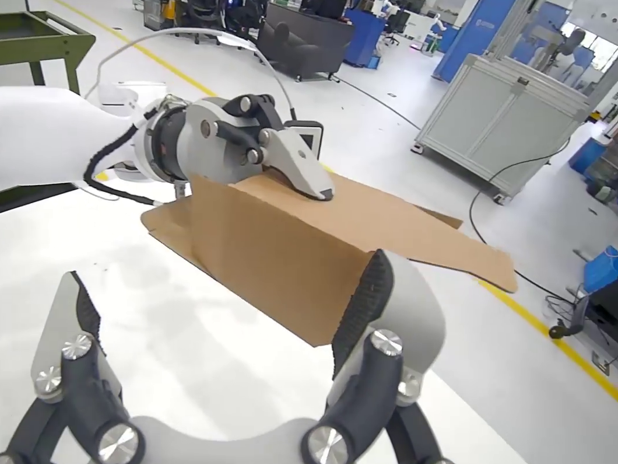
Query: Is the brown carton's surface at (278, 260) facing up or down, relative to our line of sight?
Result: Down
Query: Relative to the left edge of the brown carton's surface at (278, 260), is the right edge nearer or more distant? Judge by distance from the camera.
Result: Nearer
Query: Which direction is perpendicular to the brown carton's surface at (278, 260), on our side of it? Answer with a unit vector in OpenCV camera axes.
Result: [-0.43, 0.34, -0.84]
